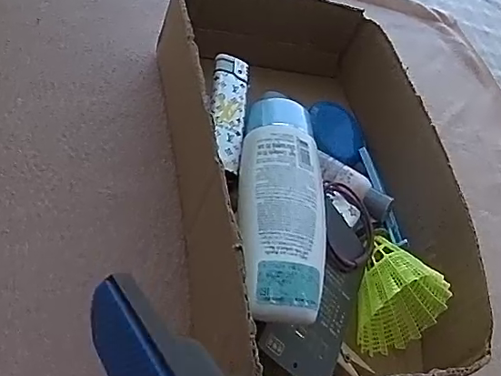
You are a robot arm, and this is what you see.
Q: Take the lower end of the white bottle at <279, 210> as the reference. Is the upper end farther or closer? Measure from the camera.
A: farther
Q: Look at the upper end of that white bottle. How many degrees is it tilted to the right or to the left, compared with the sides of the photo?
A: left by 3 degrees
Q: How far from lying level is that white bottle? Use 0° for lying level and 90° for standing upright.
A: 6 degrees
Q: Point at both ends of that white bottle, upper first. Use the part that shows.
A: <268, 93> and <280, 327>
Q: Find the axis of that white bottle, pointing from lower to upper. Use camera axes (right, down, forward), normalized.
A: [-0.03, -0.72, 0.70]
